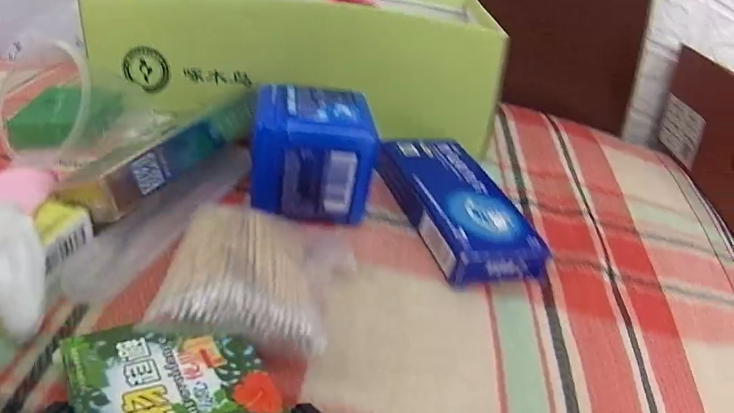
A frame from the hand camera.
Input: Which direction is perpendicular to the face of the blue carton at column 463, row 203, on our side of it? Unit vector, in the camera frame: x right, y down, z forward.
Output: [0.16, -0.82, -0.54]
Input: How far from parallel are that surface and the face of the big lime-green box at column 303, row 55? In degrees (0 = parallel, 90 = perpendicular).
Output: 89 deg
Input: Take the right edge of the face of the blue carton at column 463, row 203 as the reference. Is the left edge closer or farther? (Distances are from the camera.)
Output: closer
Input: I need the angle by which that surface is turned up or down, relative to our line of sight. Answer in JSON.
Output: {"direction": "up", "degrees": 59}
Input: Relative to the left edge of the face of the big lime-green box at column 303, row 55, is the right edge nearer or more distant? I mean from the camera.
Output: nearer
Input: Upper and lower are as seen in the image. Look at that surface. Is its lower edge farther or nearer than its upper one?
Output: farther
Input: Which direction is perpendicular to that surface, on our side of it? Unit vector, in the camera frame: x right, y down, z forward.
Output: [-0.10, 0.55, -0.83]
